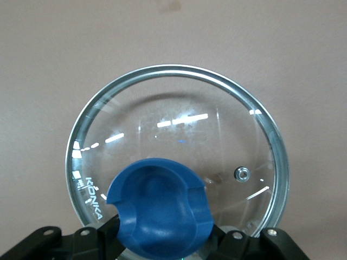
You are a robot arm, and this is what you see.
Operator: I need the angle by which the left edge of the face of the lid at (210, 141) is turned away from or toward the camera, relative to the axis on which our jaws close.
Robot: Away by 1 degree
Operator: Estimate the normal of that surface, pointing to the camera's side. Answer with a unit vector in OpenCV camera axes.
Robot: [-0.04, -0.04, -1.00]
